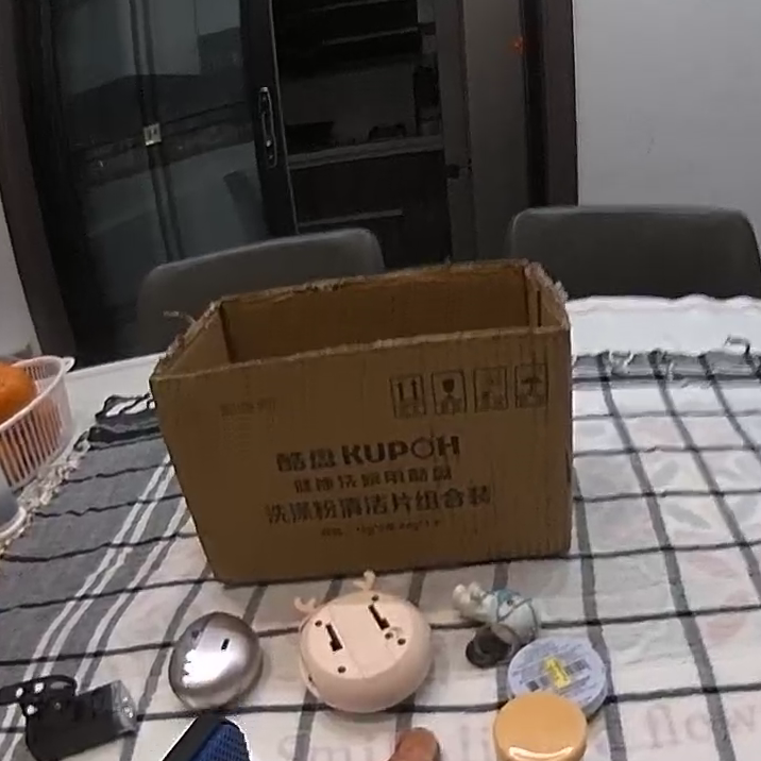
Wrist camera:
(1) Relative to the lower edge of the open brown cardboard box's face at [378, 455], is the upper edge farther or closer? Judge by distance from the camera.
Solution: Closer
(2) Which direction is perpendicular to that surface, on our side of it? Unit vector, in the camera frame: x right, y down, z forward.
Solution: (-0.09, 0.42, -0.90)
